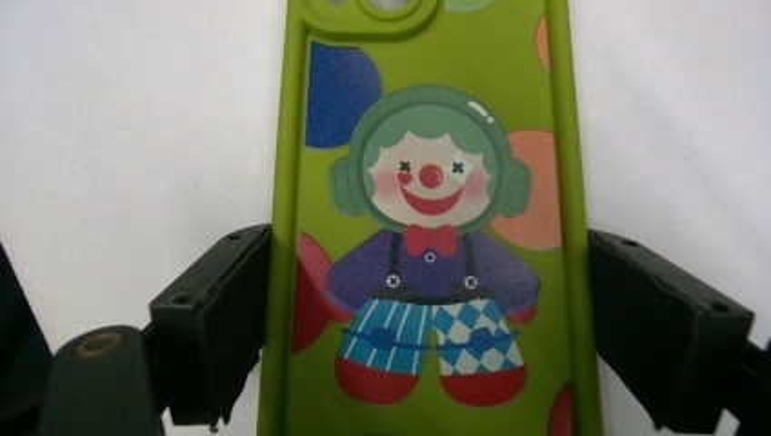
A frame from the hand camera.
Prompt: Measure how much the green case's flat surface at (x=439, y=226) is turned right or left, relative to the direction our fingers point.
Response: 2° left

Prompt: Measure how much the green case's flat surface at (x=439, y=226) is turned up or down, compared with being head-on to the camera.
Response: 9° up

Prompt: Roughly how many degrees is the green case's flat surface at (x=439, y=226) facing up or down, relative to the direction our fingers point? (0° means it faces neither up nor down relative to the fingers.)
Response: 28° up

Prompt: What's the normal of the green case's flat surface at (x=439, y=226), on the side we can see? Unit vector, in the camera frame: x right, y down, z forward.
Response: (-0.02, -0.18, -0.98)

